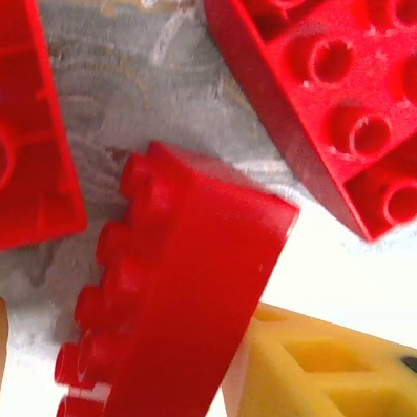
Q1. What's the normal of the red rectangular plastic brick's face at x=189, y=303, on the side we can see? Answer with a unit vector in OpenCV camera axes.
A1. [0.28, 0.36, -0.89]

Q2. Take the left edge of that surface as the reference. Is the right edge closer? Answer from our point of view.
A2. no

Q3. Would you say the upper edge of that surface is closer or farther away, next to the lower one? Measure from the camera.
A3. closer

